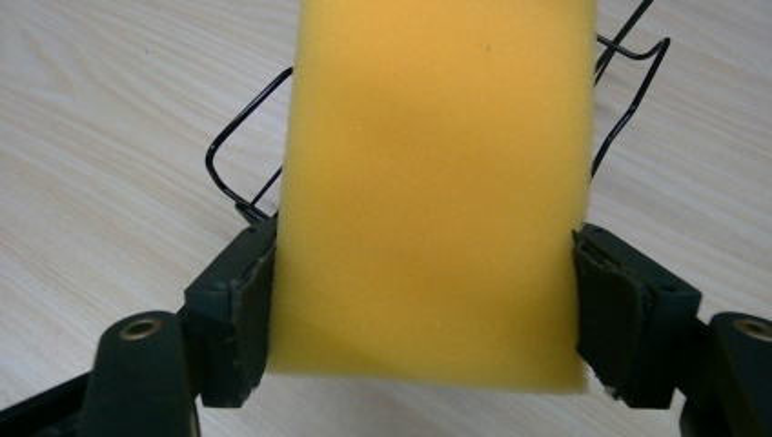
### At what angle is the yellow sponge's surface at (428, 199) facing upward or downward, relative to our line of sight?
6° upward

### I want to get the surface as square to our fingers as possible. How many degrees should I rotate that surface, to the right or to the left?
0°

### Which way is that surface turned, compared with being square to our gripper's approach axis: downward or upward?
Upward

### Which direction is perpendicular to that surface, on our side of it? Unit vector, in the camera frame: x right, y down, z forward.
[0.01, -0.06, -1.00]

